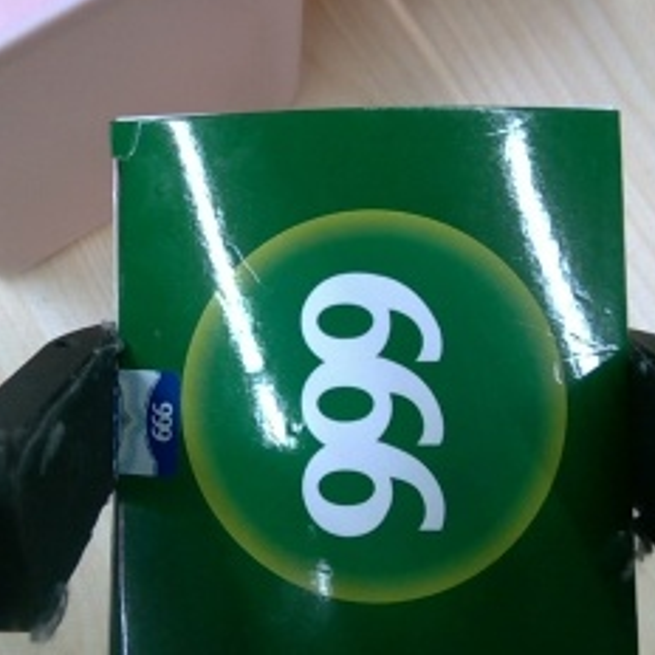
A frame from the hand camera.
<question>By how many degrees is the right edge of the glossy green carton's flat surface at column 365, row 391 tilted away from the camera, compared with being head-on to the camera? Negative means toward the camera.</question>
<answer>3</answer>
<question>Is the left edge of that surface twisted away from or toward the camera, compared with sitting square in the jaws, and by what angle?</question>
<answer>3 deg away</answer>
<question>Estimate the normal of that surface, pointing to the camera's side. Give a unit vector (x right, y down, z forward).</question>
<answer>[-0.01, -0.01, -1.00]</answer>
